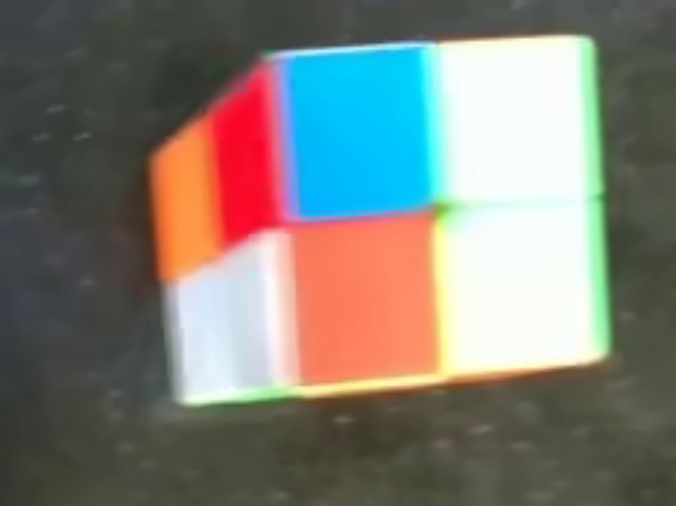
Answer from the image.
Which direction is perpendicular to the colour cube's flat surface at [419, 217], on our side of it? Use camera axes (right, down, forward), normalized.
[0.47, -0.18, -0.87]

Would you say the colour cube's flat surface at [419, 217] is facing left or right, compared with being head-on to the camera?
right

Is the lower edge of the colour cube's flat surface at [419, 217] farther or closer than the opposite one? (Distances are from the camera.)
closer

